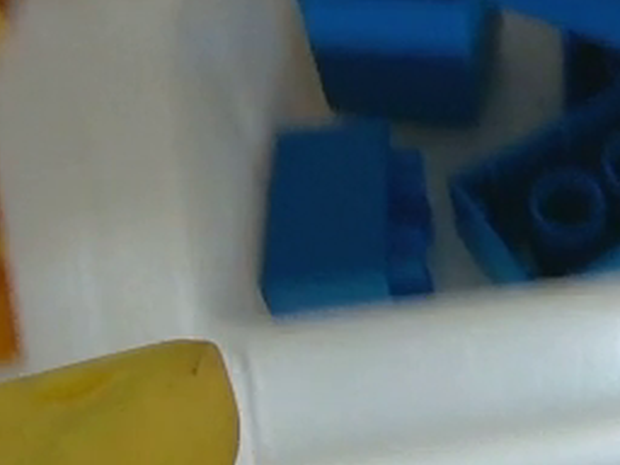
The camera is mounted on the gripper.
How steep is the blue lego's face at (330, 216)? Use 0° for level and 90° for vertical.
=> 4 deg
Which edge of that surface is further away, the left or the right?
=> left
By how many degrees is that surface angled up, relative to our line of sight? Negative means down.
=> 37
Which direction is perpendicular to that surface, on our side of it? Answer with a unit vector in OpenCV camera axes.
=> x=-0.19, y=-0.59, z=-0.79
